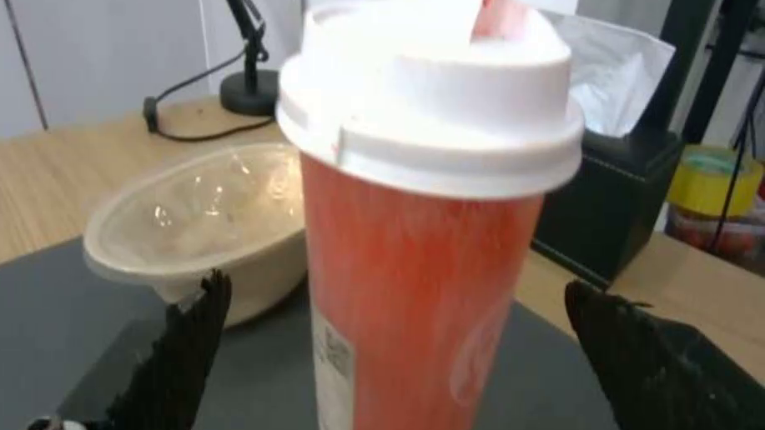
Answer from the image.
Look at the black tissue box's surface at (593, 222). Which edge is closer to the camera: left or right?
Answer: Right
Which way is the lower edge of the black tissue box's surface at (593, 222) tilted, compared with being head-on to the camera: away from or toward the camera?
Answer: Away
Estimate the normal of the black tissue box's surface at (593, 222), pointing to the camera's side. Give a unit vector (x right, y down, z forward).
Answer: [-0.66, 0.26, -0.70]
